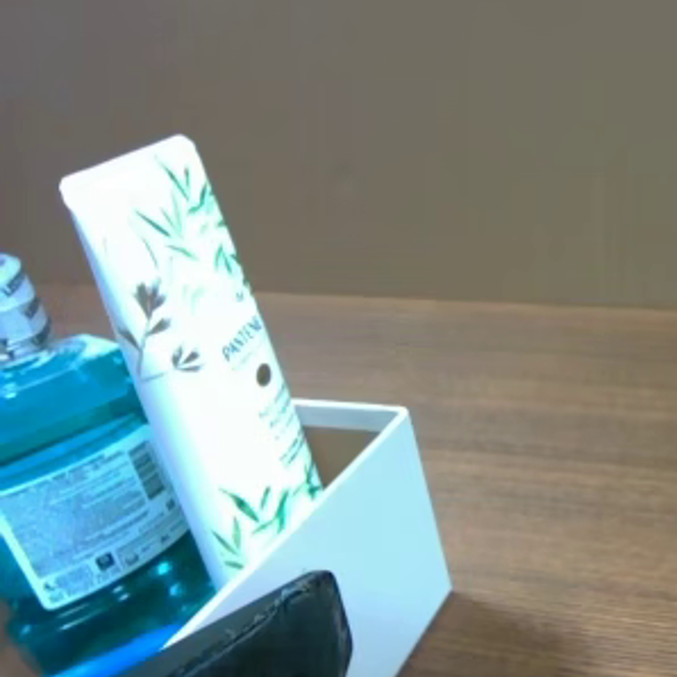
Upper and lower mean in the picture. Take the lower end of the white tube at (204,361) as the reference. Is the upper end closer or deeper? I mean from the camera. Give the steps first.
Ends: upper (127,142); lower (275,563)
Axis, lower to upper (right, down, forward): x=-0.21, y=-0.91, z=-0.36
Result: closer
